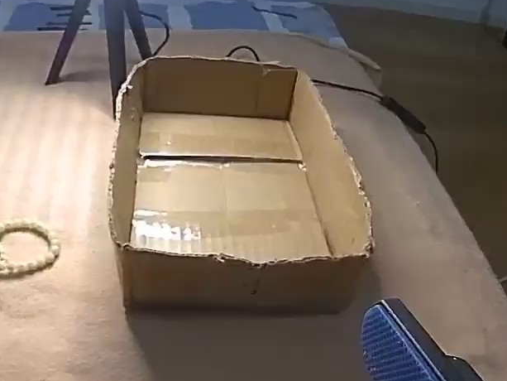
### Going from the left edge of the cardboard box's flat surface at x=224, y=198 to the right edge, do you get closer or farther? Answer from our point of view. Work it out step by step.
Normal (right, down, forward): (0.14, -0.76, -0.63)
Result: farther

